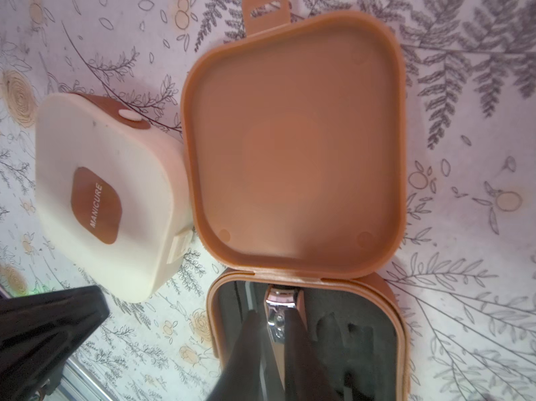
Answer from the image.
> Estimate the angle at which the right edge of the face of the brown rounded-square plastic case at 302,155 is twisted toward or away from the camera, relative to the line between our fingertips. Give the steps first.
Normal (right, down, forward): (-0.32, 0.18, -0.93)
Line between the fingertips: (1.00, 0.01, -0.02)
Result: 18° toward.
